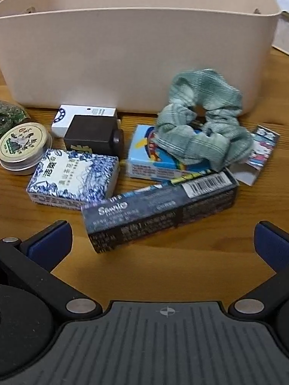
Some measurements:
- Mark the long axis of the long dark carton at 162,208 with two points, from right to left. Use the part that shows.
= 238,185 and 85,230
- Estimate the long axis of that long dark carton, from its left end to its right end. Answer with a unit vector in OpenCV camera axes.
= (0.95, -0.26, 0.16)
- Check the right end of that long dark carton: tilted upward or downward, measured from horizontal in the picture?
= upward
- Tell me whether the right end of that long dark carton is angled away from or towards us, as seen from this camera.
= away from us
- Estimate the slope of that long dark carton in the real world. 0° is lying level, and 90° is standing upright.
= 1°
